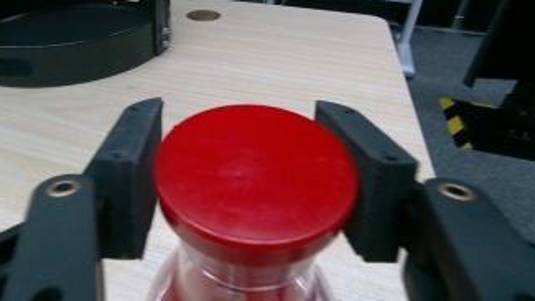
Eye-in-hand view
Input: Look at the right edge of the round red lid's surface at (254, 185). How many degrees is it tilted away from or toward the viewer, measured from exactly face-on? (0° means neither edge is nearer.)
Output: 7° away
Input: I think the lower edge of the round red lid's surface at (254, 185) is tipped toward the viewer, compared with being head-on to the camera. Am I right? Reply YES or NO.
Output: YES
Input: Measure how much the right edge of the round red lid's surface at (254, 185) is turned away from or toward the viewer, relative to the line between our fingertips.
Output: 0°
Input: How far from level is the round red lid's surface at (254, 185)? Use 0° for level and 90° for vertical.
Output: 0°
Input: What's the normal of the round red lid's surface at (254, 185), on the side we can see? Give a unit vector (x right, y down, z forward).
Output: x=0.10, y=-0.77, z=-0.62
